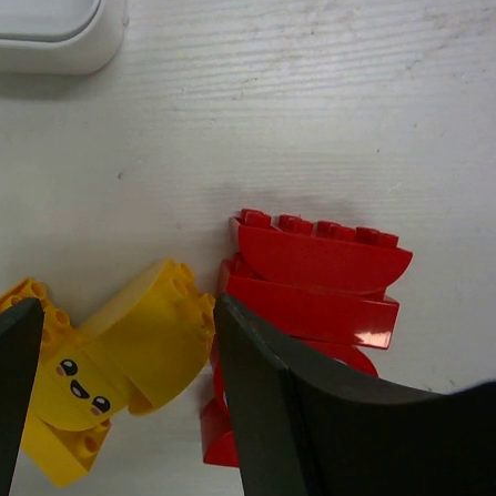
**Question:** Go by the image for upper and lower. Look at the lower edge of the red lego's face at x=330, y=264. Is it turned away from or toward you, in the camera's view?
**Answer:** Away.

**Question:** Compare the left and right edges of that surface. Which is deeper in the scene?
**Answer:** Right.

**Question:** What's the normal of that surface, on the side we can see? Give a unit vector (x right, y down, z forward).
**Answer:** [0.15, 0.13, -0.98]

